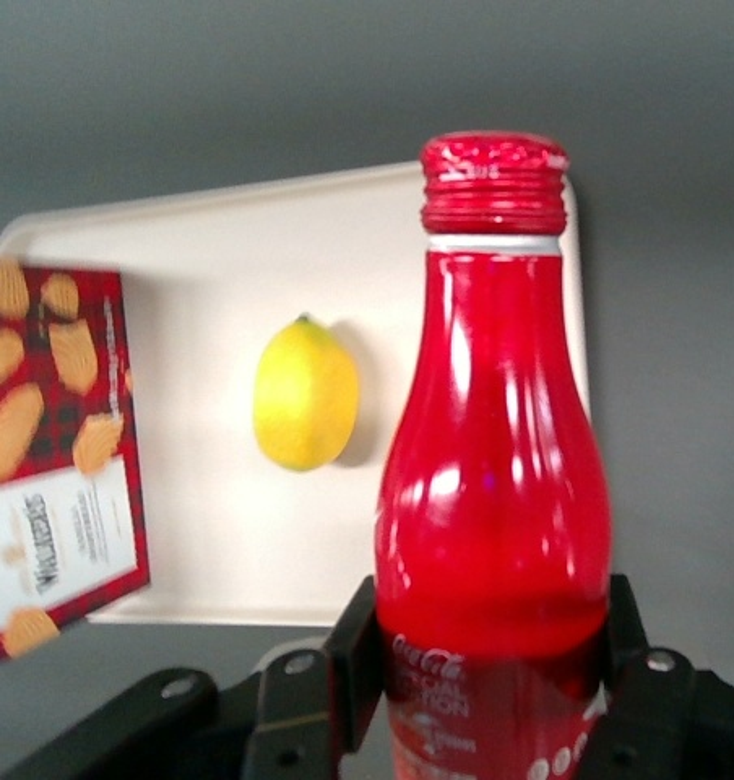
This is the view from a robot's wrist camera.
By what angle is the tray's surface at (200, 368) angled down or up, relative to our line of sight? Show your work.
Normal (right, down, forward): x=-0.43, y=0.07, z=-0.90
Result: Down by 3°
